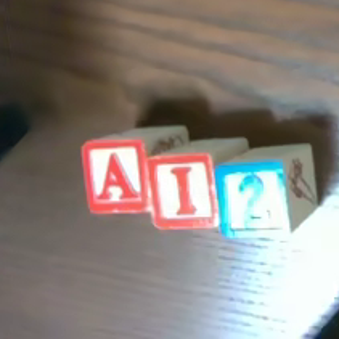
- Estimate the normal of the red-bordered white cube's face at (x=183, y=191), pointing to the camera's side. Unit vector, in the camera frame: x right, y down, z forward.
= (-0.56, 0.26, -0.79)
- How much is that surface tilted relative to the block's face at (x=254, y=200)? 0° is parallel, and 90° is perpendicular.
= 6°
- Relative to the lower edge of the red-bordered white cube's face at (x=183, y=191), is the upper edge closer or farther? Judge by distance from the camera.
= closer
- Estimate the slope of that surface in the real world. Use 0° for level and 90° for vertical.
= 2°
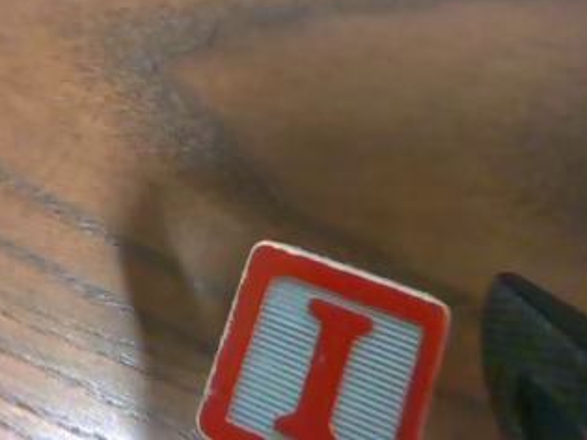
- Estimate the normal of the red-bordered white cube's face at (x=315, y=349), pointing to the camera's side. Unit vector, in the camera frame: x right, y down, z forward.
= (-0.09, -0.04, -1.00)
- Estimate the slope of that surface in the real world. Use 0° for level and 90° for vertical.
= 2°
